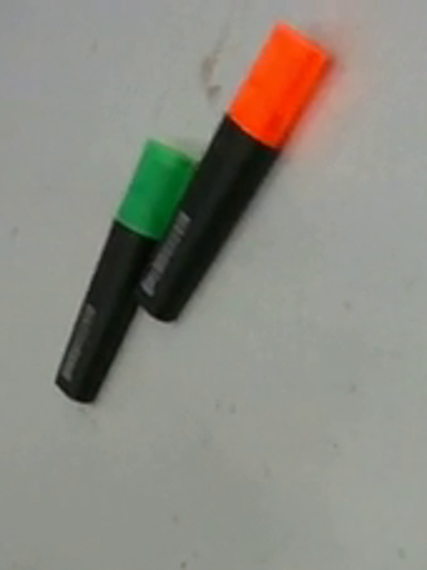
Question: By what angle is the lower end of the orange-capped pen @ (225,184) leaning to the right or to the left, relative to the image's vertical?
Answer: left by 30 deg

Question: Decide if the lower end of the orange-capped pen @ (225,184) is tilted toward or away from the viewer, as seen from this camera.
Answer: away

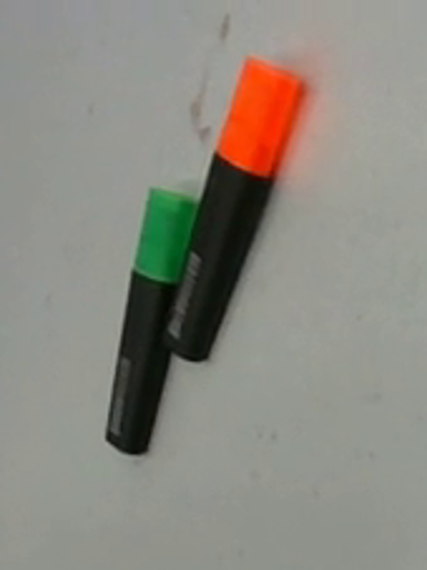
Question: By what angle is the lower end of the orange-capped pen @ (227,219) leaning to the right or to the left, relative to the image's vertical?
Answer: left by 17 deg

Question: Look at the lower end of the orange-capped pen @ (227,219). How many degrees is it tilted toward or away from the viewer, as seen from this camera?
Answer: away by 12 deg

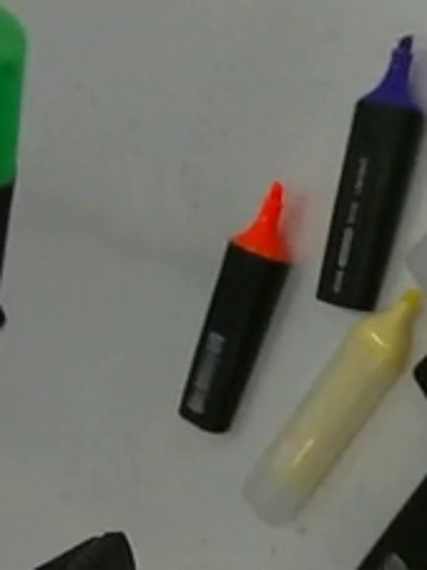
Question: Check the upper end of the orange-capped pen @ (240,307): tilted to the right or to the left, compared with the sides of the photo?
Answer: right

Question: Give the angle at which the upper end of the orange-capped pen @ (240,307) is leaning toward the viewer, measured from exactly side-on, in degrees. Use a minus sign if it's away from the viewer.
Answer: 6

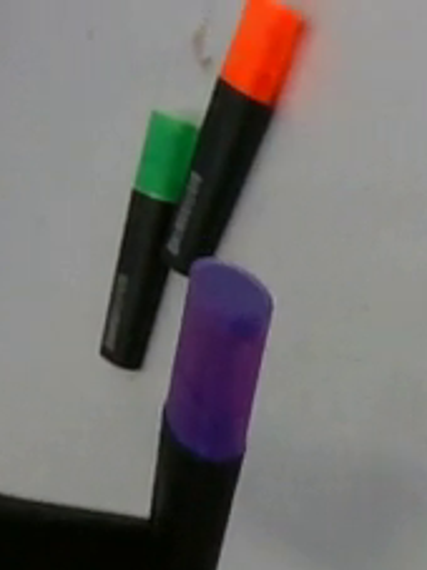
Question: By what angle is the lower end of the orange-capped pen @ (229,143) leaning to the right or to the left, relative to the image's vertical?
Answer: left by 19 deg

